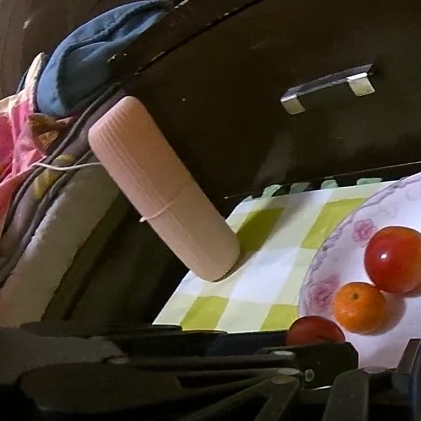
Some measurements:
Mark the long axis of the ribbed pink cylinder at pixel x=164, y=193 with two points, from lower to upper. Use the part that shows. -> x=228, y=272 and x=108, y=110
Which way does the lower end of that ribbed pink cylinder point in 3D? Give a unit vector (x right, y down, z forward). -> (0.59, 0.73, 0.36)
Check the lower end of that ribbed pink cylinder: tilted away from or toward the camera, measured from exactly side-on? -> Away
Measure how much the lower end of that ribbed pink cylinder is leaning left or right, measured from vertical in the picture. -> Right by 37°
